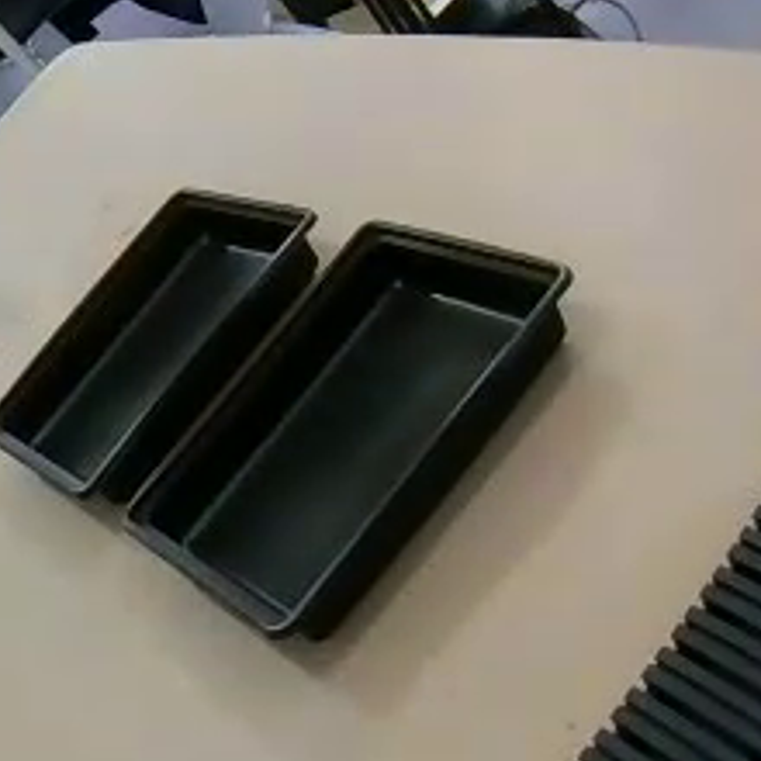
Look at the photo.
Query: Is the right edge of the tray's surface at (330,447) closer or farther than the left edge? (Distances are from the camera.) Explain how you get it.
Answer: Normal (right, down, forward): [-0.49, -0.63, -0.60]
Result: Closer.
